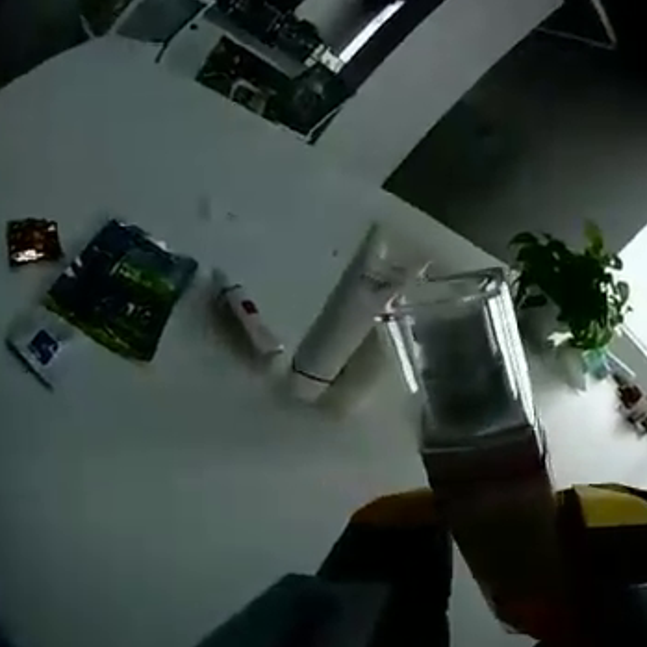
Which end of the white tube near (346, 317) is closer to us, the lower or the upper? upper
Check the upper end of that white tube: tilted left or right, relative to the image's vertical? right
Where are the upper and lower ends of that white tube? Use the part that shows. (398, 240) and (298, 396)
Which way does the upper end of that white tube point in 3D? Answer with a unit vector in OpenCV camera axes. (0.46, -0.73, -0.51)
